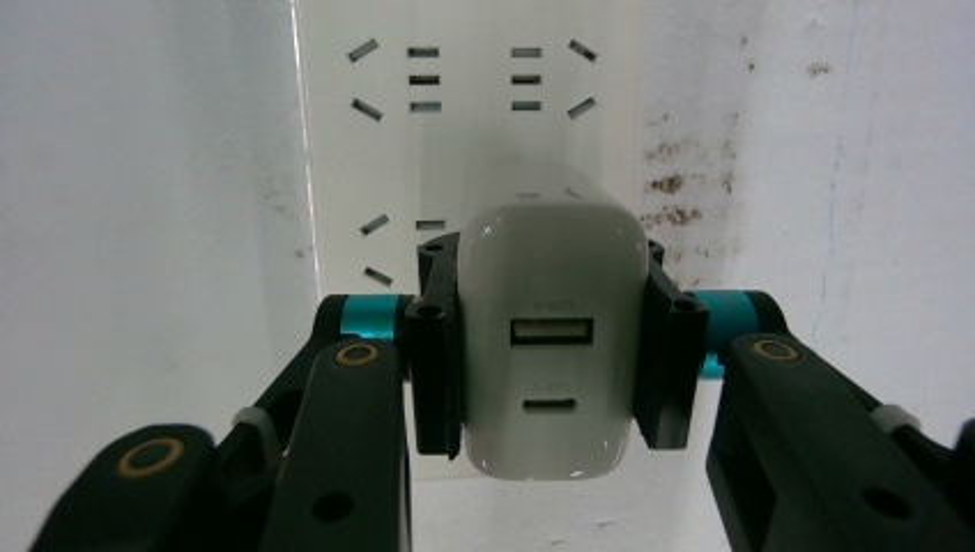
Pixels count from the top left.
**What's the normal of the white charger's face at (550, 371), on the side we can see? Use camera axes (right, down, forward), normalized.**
(0.04, 0.27, -0.96)

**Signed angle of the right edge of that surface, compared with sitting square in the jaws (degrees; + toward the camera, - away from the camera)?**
-2

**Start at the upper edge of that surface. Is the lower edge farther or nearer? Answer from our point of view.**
Farther

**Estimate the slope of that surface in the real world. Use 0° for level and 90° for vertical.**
4°

